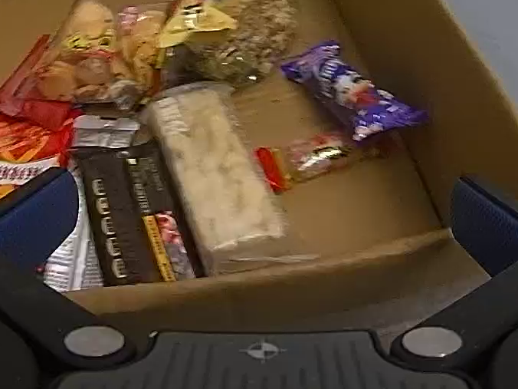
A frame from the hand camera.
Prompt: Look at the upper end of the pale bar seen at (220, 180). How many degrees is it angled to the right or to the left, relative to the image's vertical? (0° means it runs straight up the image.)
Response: left by 24 degrees

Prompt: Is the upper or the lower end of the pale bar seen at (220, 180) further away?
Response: upper

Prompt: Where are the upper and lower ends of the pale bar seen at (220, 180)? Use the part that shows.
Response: (180, 85) and (262, 274)

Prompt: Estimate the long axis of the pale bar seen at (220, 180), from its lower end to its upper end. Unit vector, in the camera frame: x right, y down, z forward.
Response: [-0.36, -0.74, 0.57]

